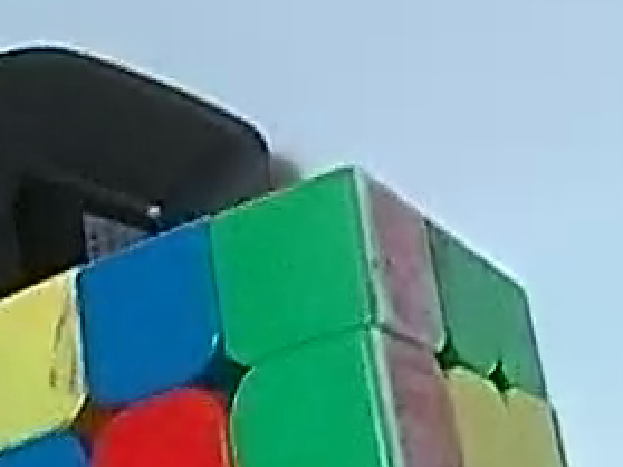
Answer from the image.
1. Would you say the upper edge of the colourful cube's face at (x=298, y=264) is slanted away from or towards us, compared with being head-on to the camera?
away
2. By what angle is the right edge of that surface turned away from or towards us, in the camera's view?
29 deg towards
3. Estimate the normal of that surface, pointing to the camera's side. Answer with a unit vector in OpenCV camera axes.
x=-0.46, y=-0.27, z=-0.85
